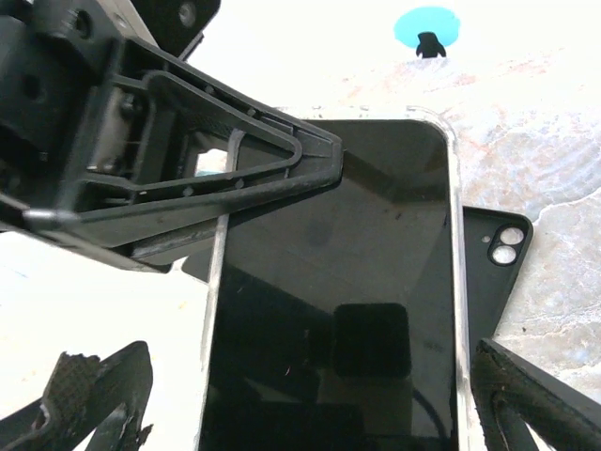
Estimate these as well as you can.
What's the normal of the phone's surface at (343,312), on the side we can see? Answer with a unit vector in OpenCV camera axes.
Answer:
[-0.11, -0.27, -0.96]
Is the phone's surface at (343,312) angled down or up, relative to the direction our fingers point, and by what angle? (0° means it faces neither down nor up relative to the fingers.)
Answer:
41 degrees up.
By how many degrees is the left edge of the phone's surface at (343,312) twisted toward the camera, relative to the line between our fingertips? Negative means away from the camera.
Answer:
-5
